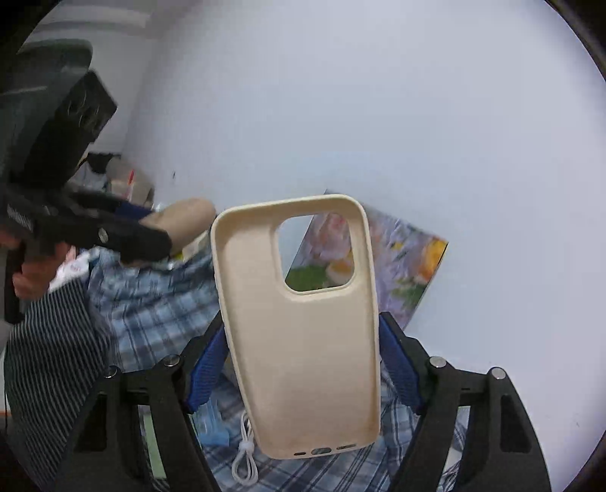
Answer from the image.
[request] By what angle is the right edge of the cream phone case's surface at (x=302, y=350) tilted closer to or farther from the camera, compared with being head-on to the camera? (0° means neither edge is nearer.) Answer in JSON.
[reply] {"direction": "farther", "degrees": 5}
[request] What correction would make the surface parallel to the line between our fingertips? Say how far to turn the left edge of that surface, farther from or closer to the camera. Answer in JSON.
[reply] {"turn": "farther", "degrees": 5}
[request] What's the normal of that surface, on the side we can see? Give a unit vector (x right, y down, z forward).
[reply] (0.09, -0.07, -0.99)
